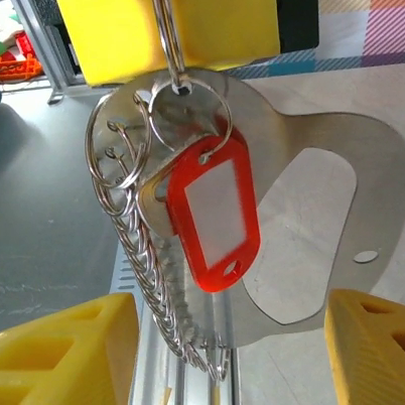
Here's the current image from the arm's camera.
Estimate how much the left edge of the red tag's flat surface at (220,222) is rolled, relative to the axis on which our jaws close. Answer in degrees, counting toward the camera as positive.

28

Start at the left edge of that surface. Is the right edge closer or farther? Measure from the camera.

Farther

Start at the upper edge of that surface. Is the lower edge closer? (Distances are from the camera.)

No

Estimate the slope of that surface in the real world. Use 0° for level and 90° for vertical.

77°

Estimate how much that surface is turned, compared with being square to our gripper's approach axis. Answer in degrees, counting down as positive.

1

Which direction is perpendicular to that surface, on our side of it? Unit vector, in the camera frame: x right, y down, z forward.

[0.43, 0.48, -0.77]

